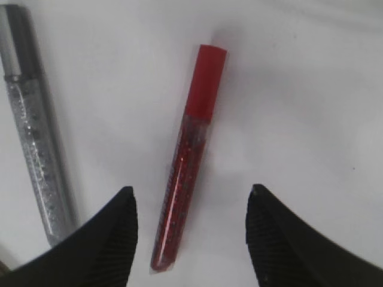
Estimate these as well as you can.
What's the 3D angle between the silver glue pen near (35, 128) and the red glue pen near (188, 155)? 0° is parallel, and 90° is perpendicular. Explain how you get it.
Ends: upper (8, 4); lower (61, 242)
Axis, lower to upper (right, down, forward): (-0.07, -0.95, -0.32)
Other ends: upper (215, 46); lower (159, 272)
Other axis, lower to upper: (0.22, -0.91, -0.35)
Result: 17°
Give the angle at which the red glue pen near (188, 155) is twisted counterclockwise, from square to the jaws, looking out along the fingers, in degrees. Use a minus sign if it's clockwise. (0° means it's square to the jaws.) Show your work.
Ends: upper (215, 46); lower (159, 272)
Axis, lower to upper (right, down, forward): (0.22, -0.91, -0.35)
Fingers: (-0.02, -0.45, 0.89)
Result: -13
